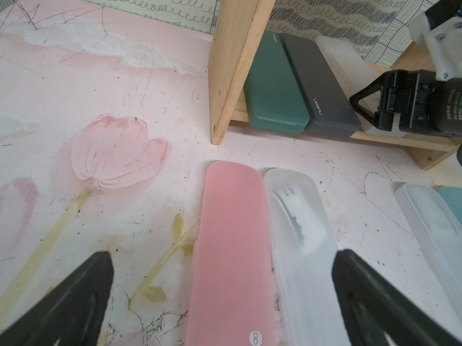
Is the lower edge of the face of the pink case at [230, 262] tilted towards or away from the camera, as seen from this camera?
towards the camera
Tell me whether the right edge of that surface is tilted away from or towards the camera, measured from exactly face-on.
away from the camera
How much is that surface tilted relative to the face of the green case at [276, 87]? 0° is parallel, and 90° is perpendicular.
2°
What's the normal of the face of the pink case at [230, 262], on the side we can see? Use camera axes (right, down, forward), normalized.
x=0.29, y=-0.54, z=-0.79
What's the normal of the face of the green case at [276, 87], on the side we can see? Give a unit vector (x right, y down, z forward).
x=0.26, y=-0.52, z=-0.81
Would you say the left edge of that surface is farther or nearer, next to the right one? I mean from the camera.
nearer
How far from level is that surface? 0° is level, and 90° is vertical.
2°
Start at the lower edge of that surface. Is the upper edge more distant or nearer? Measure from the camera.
more distant
